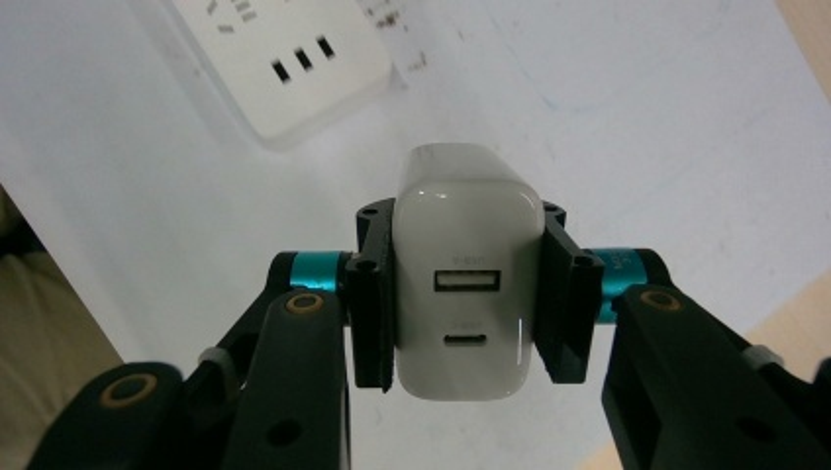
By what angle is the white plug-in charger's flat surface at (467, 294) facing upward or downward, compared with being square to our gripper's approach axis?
up by 1 deg
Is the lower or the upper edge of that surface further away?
lower
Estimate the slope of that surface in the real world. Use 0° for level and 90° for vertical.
21 deg
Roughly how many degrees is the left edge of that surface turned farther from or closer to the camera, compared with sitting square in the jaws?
0 deg
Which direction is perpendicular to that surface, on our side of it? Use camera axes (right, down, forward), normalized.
[0.00, 0.29, -0.96]
